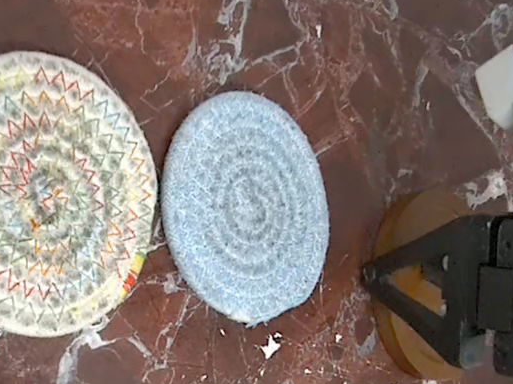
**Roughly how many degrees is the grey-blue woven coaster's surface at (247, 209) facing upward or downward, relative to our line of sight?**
up by 9 deg

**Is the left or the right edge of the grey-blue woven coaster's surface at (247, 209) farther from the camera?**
right

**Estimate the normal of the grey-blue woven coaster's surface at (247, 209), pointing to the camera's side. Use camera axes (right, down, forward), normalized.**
[0.69, -0.13, -0.71]

